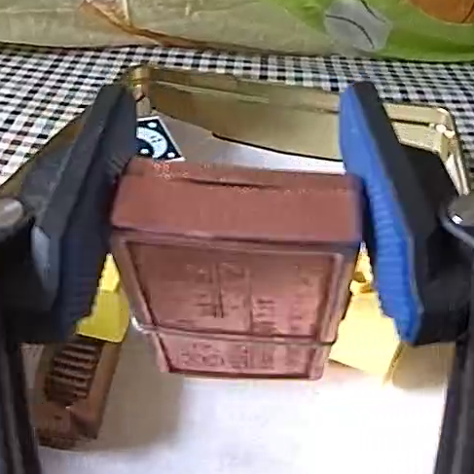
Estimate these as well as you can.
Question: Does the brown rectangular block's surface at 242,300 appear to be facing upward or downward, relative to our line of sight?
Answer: Down.

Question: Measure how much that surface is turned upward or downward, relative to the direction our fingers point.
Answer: Down by 10°.

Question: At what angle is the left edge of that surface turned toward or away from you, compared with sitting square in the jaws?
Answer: Away by 6°.

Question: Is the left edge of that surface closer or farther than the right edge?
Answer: Farther.

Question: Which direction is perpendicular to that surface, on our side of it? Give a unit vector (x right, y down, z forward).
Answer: x=-0.09, y=0.79, z=-0.60

